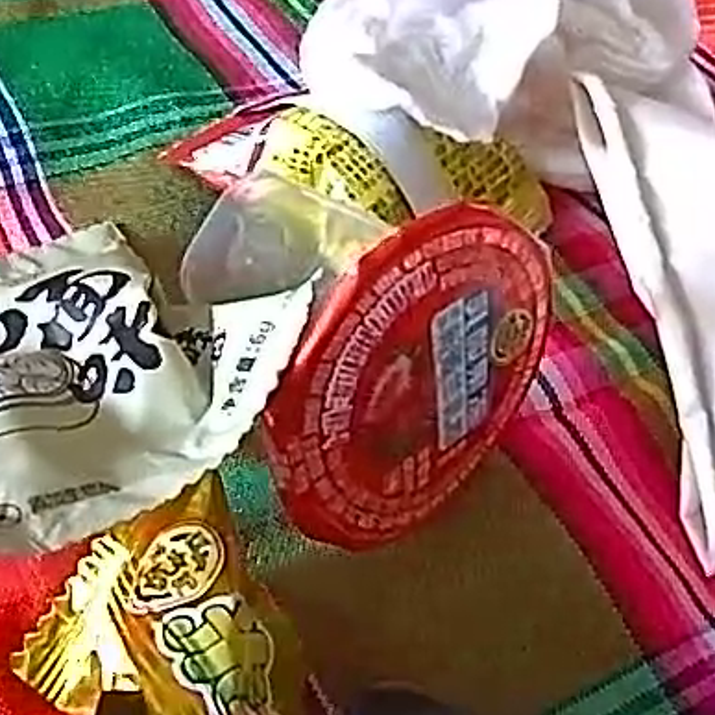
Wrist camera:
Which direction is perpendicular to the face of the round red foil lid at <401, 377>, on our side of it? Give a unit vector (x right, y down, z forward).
[0.63, 0.37, -0.68]
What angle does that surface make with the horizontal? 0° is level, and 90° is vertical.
71 degrees.
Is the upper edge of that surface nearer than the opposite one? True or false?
True.
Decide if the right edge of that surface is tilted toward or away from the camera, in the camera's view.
Away.
